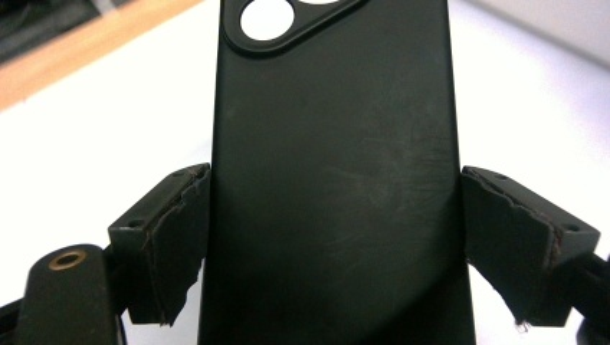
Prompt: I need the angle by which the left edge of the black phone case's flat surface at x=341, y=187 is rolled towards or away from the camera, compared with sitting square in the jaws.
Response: Away by 2 deg

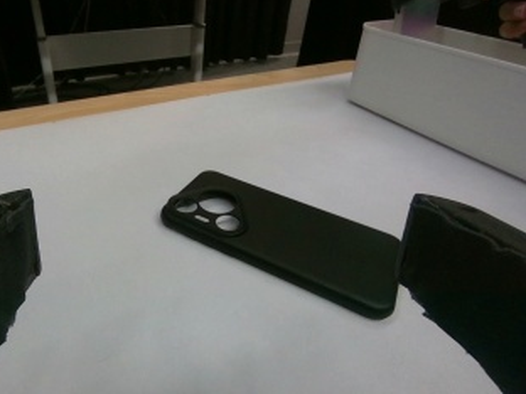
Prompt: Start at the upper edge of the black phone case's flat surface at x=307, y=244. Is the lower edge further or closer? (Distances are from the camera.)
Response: Closer

